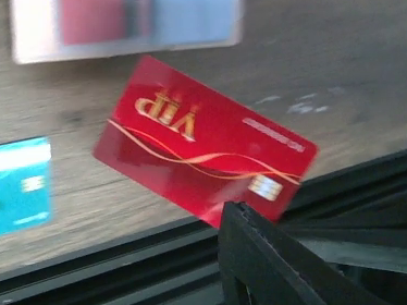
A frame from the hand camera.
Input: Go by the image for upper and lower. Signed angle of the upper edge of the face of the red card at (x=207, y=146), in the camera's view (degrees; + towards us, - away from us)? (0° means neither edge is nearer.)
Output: 5
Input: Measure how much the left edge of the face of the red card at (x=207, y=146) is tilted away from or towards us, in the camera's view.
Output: 7° towards us
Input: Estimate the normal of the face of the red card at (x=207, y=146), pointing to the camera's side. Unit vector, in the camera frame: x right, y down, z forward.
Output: x=0.11, y=0.11, z=-0.99
